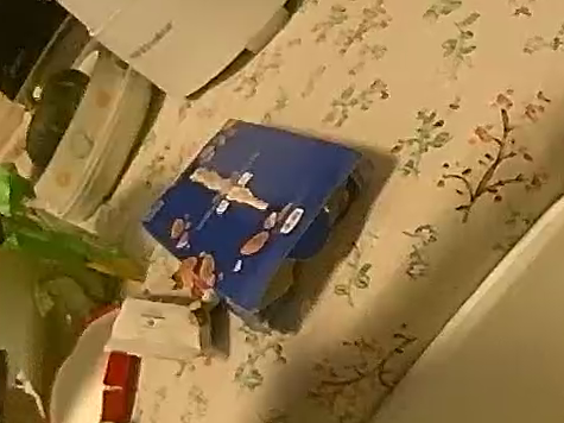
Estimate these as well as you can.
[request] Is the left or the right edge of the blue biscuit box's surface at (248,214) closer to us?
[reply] right
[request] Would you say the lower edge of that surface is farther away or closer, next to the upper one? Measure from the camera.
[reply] closer
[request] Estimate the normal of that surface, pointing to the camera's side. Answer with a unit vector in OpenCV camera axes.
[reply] (-0.65, -0.60, -0.46)
